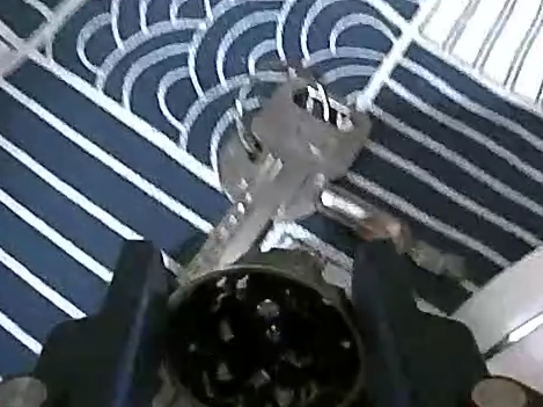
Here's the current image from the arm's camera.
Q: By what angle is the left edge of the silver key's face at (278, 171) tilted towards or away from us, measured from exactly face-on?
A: 13 deg towards
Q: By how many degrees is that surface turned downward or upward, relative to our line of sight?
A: 29 deg up
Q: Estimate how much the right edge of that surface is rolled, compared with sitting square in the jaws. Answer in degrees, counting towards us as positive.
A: -9
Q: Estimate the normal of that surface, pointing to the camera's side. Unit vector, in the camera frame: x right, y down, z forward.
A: (0.19, -0.44, -0.88)
